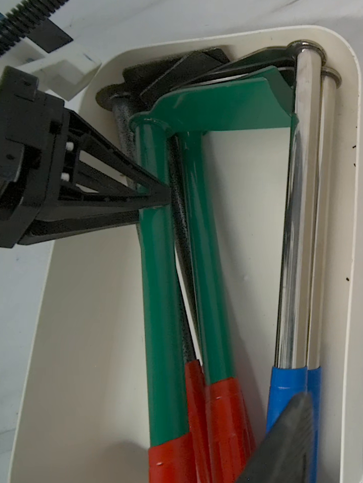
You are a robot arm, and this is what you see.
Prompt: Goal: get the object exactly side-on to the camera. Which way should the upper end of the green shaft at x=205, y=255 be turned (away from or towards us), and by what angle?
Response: Turn it 21 degrees towards us

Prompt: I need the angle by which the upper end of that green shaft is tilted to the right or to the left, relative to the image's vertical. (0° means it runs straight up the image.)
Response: 8 degrees left

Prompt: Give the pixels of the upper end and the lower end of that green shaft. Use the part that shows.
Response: x=188, y=131 and x=222, y=380

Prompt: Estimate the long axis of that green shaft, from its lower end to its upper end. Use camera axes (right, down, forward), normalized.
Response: [-0.11, -0.92, 0.37]

